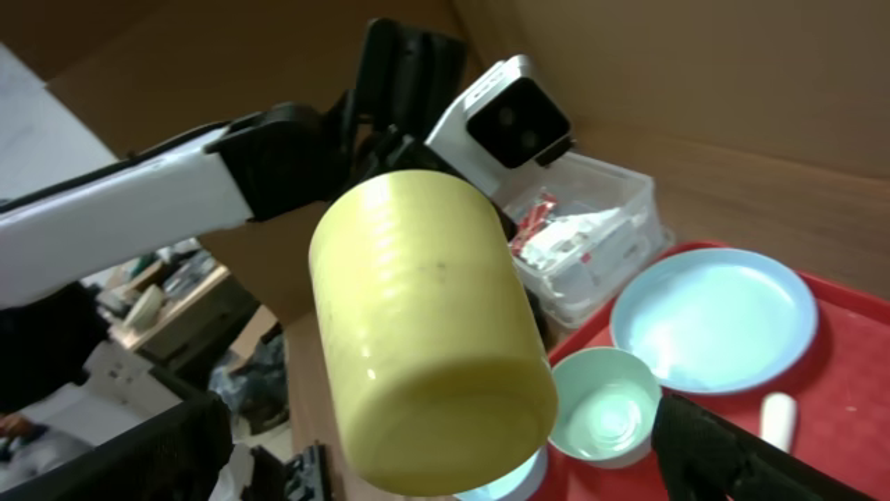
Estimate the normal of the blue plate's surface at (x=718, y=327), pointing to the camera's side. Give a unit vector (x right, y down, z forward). x=-0.53, y=-0.67, z=-0.52
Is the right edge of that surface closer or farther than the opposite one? closer
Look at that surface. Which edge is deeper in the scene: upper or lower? upper
